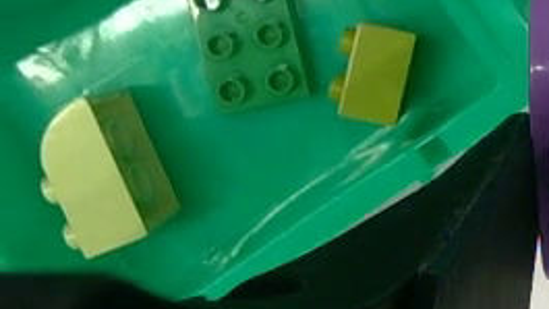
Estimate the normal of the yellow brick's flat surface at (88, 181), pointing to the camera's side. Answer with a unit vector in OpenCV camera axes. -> (-0.21, 0.17, -0.96)
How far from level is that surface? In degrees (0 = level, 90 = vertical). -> 0 degrees
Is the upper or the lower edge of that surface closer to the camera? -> Upper
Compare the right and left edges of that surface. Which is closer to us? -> Right
